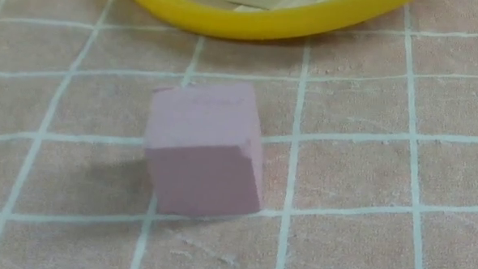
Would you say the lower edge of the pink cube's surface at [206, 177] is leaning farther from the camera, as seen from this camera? yes
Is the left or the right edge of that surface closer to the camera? right
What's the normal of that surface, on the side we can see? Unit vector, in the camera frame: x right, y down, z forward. x=-0.11, y=0.67, z=-0.74
